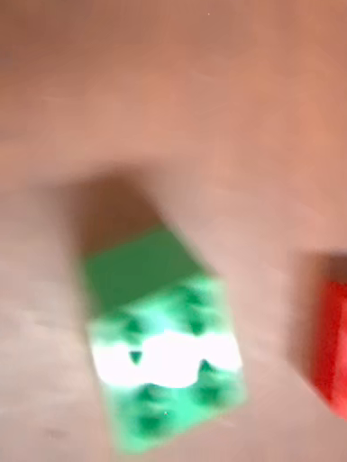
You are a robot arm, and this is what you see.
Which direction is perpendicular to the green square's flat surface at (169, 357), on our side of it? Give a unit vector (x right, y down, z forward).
[0.27, 0.33, -0.90]
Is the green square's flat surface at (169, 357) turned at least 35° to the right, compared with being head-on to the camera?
No
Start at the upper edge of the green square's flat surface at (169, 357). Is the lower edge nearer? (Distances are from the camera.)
No
